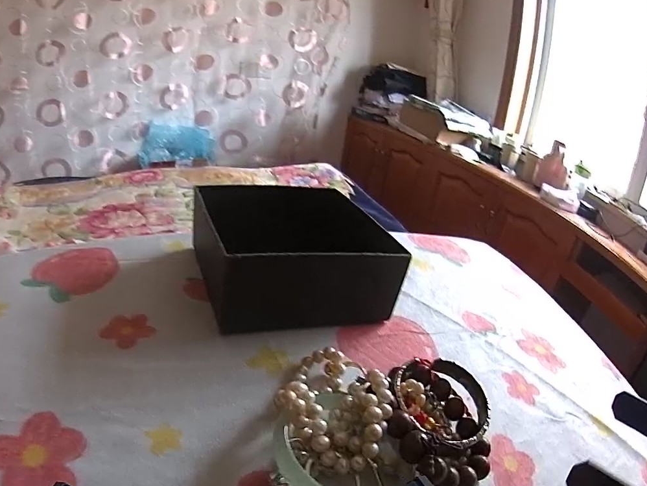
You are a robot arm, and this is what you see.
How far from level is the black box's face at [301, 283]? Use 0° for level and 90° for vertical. 90°.
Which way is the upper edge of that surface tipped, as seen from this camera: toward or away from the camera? Toward.
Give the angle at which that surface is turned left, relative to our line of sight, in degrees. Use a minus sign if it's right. -24
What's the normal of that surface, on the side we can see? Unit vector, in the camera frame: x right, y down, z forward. (0.39, 0.45, -0.80)
